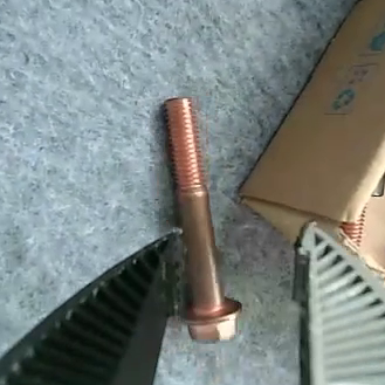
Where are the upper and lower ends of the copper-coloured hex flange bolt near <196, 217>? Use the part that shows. <178, 97> and <214, 341>
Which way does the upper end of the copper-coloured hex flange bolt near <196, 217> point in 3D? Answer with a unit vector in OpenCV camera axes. x=-0.14, y=-0.98, z=-0.11
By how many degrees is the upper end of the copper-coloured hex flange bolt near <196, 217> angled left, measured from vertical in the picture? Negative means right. 8
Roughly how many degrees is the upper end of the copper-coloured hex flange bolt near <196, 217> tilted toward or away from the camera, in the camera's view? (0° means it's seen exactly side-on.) 10° toward the camera
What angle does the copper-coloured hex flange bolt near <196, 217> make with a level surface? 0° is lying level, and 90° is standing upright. 3°
